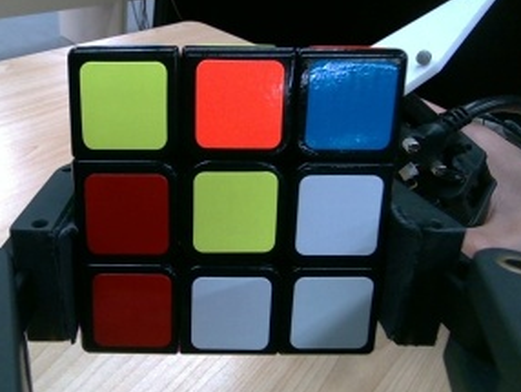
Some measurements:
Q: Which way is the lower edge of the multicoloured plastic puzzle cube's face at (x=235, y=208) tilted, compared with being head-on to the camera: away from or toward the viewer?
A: away
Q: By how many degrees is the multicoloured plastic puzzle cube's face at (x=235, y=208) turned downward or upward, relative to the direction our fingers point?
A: up by 8°
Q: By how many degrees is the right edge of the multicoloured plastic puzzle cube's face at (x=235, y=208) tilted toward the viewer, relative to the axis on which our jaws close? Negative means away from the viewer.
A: 5
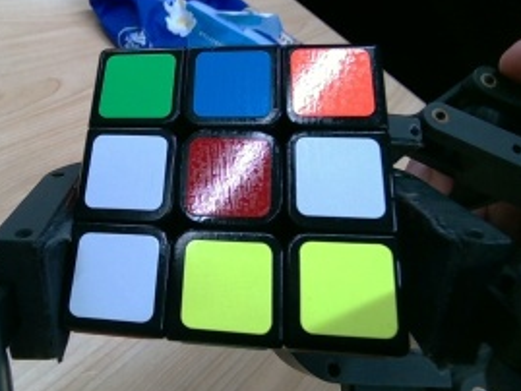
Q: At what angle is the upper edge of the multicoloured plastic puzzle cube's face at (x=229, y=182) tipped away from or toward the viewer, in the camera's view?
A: away by 19°
